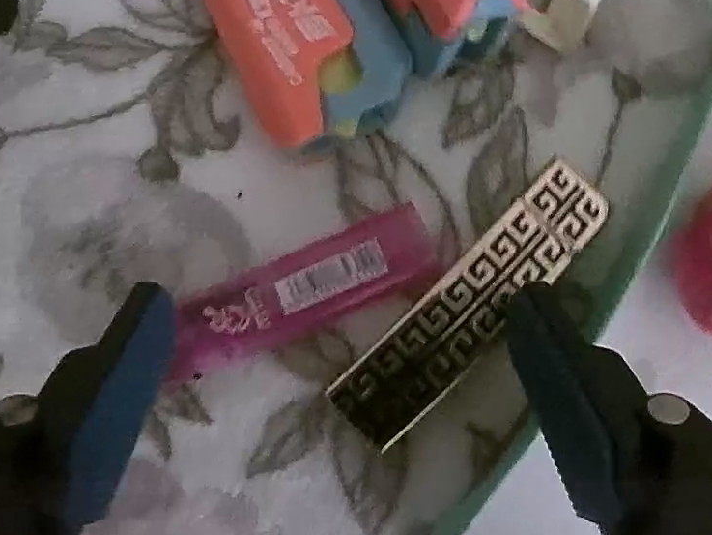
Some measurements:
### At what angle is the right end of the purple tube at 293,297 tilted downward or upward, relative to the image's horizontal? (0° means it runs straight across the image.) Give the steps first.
Ends: right 428,233; left 156,356
Result: 24° upward.

